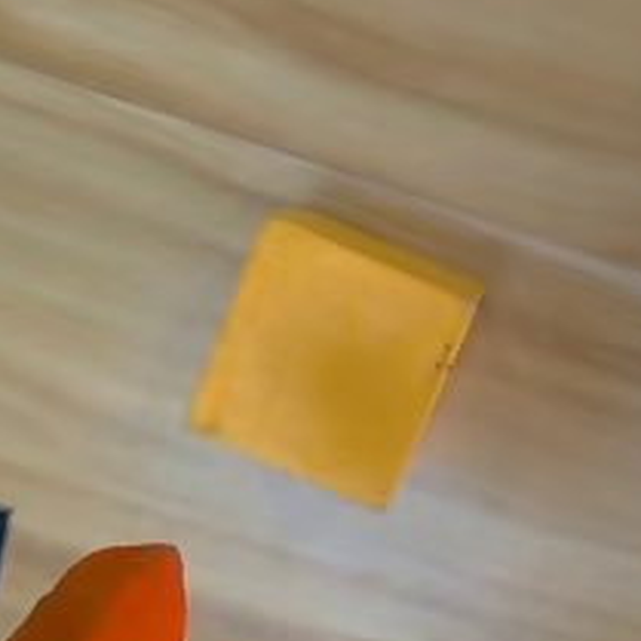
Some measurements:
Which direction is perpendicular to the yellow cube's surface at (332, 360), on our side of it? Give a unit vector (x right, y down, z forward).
(-0.17, 0.11, -0.98)
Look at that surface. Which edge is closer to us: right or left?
Right.
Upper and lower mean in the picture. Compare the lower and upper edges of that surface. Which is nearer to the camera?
Upper.
